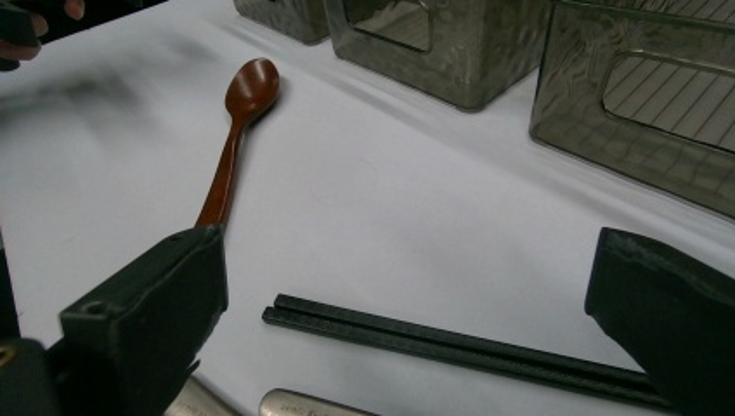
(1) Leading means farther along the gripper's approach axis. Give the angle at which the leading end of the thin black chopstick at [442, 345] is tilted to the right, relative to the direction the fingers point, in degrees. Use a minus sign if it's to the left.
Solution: -71
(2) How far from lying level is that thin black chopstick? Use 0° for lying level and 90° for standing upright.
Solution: 0 degrees.
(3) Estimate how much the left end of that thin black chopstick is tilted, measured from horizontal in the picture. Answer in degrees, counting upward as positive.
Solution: 12
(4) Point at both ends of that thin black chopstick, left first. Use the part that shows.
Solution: [265, 306] and [669, 395]
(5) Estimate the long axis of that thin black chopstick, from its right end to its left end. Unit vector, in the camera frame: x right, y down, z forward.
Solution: x=-0.95, y=-0.11, z=0.30
